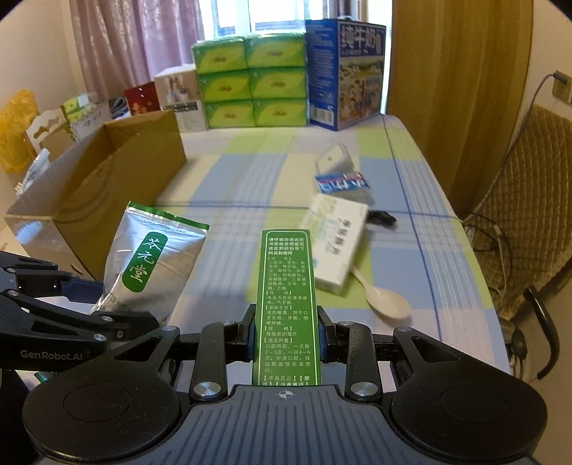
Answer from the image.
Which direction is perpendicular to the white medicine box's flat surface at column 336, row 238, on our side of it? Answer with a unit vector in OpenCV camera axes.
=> [-0.13, -0.59, -0.79]
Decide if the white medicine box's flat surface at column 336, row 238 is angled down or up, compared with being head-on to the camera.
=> up
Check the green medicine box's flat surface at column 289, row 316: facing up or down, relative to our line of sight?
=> up
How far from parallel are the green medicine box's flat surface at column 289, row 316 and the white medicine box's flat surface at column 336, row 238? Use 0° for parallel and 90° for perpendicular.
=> 11 deg
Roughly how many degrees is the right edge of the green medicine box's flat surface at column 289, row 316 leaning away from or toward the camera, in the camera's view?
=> toward the camera by 1 deg
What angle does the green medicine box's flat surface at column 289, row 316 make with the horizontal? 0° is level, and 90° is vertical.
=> 2 deg
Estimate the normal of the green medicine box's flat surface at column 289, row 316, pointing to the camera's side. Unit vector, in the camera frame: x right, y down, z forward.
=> [-0.02, -0.71, -0.70]
